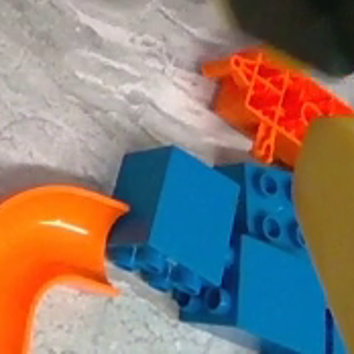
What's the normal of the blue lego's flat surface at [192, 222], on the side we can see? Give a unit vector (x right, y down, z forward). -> [0.56, -0.13, -0.82]
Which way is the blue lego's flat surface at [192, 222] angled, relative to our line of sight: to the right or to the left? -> right
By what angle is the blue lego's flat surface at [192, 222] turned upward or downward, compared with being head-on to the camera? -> up by 7°
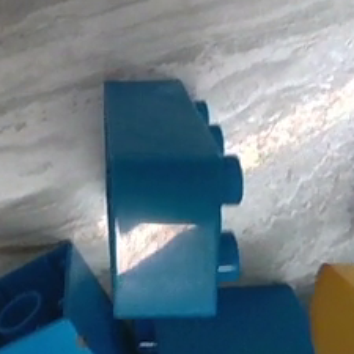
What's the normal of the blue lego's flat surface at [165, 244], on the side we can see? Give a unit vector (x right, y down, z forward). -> [0.14, 0.40, -0.91]
